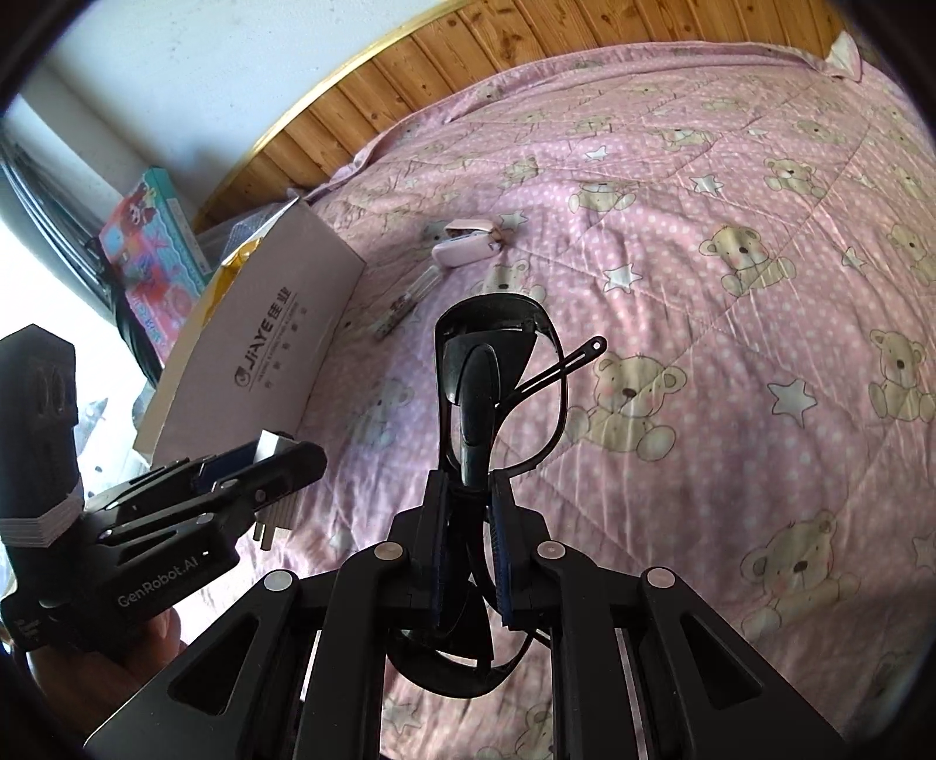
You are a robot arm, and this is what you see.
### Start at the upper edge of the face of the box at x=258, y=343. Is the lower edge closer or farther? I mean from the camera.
closer

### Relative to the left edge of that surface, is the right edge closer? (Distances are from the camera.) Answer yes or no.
no

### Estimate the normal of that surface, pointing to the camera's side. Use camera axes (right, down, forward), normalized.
(0.85, -0.08, -0.52)

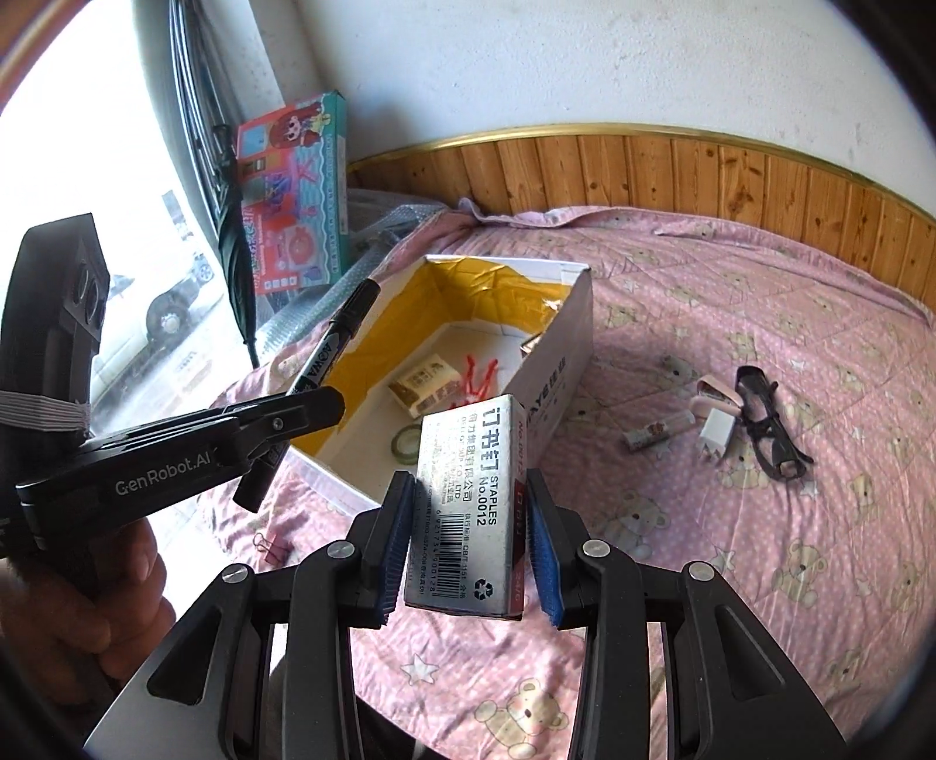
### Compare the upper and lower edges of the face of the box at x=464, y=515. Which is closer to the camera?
lower

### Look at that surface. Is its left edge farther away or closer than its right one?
farther away

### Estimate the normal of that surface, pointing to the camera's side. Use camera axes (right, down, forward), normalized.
(-0.49, -0.49, -0.72)

